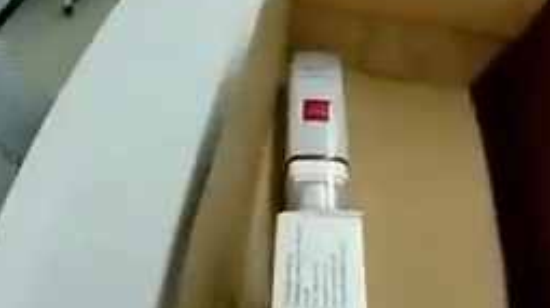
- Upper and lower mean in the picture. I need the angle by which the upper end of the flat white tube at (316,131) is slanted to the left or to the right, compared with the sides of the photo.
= 1° right
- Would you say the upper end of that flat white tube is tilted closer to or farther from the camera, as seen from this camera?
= farther
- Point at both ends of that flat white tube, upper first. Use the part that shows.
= (318,52) and (315,210)
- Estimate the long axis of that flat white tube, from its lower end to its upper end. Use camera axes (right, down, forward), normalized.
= [0.07, -0.80, 0.60]
